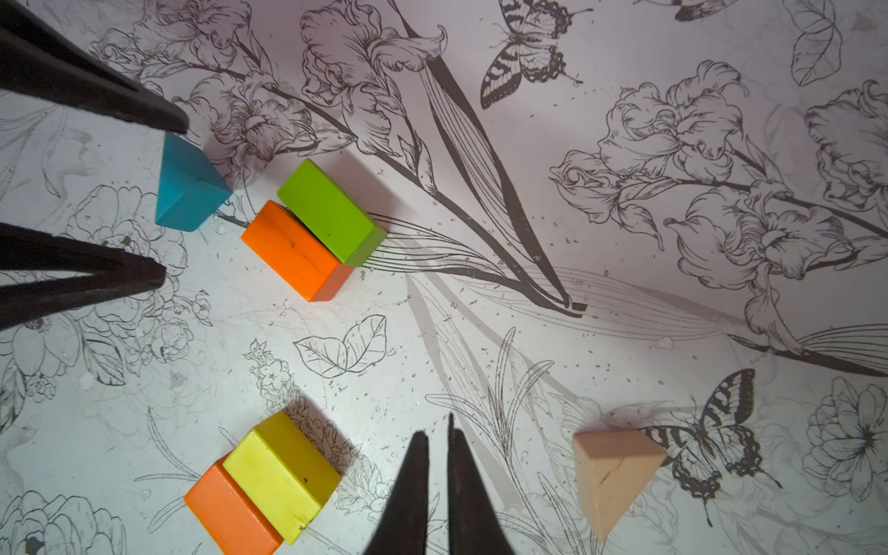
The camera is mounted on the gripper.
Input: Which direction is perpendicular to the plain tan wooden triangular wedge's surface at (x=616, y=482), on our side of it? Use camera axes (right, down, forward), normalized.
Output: [-0.08, -0.03, -1.00]
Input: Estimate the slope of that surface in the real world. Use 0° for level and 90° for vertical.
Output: 2 degrees
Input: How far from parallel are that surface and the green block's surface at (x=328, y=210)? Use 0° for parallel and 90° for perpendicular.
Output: 1 degree
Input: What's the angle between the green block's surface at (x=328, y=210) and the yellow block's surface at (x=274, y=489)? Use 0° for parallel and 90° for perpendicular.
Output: 1 degree
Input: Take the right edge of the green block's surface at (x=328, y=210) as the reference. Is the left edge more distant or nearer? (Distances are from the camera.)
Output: More distant
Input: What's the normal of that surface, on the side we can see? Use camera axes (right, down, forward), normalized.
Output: [-0.07, -0.05, -1.00]
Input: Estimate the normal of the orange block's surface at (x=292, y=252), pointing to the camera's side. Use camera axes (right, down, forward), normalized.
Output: [-0.06, -0.07, -1.00]
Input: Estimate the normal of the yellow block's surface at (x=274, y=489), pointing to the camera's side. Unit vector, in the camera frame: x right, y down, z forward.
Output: [-0.08, -0.03, -1.00]
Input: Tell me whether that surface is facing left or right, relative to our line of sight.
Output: Left
